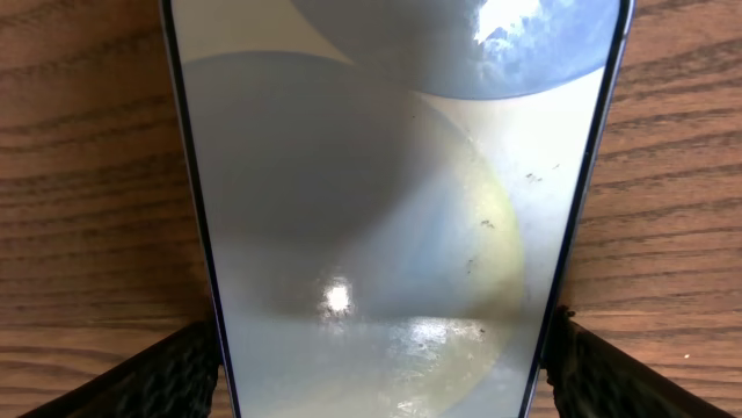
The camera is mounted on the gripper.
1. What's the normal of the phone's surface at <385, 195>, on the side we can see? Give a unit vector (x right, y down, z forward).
(-0.04, 0.38, -0.92)
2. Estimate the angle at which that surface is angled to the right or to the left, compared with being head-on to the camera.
0 degrees
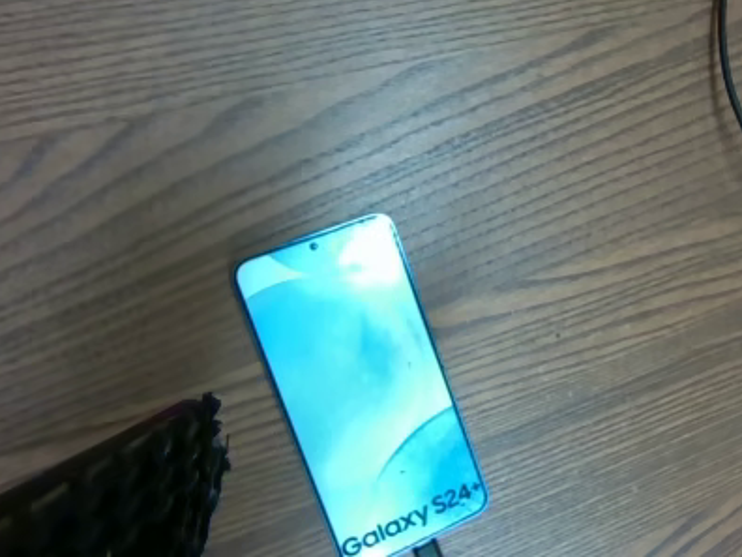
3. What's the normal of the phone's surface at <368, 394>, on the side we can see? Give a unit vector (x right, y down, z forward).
(0.07, 0.10, -0.99)
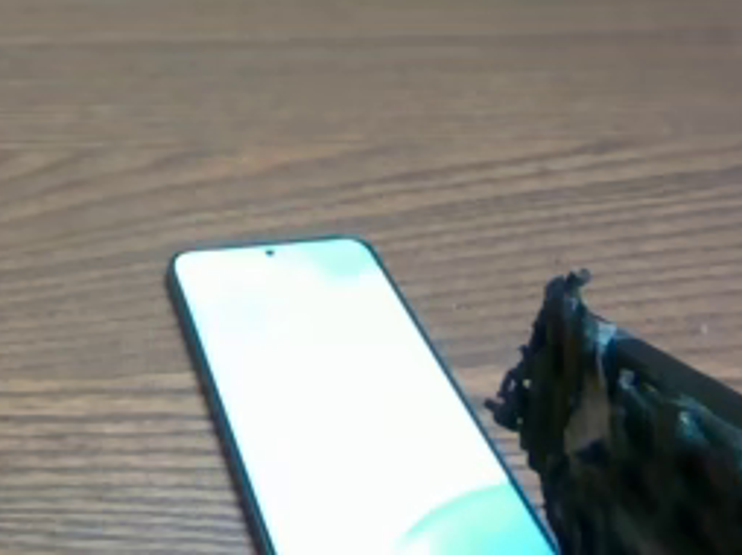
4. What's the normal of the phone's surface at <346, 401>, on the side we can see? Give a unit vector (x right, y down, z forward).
(0.20, -0.72, -0.67)
